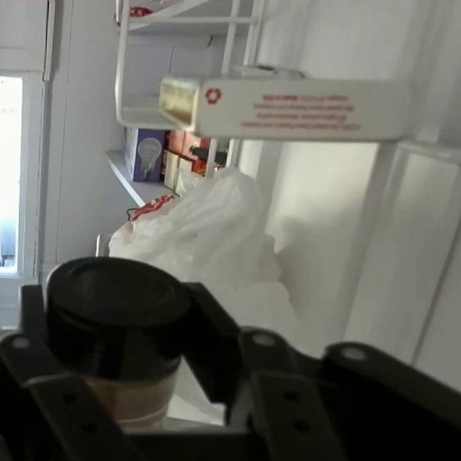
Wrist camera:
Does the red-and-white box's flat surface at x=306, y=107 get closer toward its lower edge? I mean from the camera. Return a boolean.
false
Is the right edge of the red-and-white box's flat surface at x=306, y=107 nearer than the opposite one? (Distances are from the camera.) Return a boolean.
false
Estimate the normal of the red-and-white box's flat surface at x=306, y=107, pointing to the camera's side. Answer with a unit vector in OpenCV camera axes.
[0.31, 0.34, -0.89]
